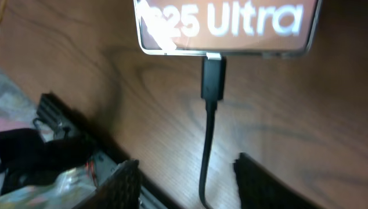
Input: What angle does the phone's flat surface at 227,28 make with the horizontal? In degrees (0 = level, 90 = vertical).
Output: 22 degrees
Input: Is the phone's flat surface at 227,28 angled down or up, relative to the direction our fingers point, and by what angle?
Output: Up by 4 degrees
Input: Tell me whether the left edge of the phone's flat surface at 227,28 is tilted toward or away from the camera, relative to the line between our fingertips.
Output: Away
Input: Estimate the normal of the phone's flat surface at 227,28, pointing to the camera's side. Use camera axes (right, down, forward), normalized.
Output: [-0.26, 0.35, -0.90]
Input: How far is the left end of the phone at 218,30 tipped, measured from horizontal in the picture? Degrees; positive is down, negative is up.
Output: 0
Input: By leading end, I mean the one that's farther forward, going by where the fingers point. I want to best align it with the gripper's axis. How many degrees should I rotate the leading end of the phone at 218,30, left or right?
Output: Turn it right by 74 degrees
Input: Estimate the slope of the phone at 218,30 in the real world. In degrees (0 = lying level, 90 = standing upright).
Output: 11 degrees
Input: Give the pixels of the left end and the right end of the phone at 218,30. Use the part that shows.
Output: 136,30 and 315,31
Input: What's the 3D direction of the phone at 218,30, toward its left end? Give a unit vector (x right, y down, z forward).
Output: [-0.97, -0.11, 0.24]
